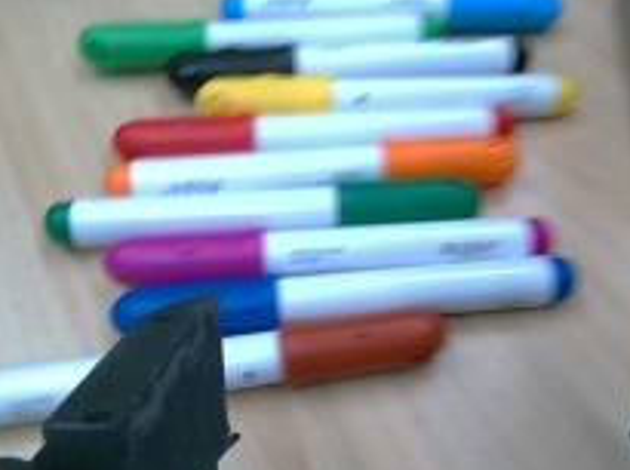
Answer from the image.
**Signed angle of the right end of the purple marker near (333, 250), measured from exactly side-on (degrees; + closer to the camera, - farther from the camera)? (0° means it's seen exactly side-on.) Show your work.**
Ends: right (551, 235); left (106, 266)
Axis, left to right (right, down, forward): (1.00, -0.07, 0.04)
Result: -4

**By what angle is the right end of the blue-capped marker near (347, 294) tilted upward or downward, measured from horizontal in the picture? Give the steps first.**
Ends: right (576, 286); left (111, 303)
Result: 2 degrees upward

